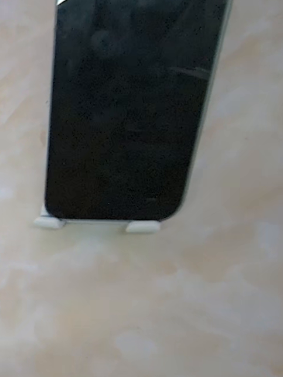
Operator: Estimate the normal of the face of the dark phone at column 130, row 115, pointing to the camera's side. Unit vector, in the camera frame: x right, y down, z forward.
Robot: (-0.09, 0.24, -0.97)
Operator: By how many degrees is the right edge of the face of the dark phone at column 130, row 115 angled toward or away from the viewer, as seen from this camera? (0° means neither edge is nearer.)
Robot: 6 degrees toward
